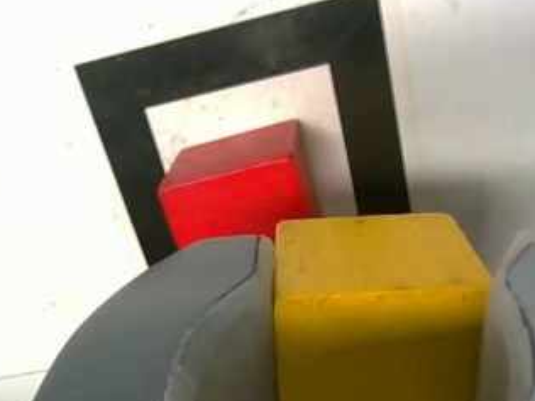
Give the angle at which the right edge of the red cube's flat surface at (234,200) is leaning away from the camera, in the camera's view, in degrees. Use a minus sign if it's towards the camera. -7
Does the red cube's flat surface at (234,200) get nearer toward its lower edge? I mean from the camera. no
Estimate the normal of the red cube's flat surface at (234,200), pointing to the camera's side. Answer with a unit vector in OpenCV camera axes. [-0.07, 0.34, -0.94]
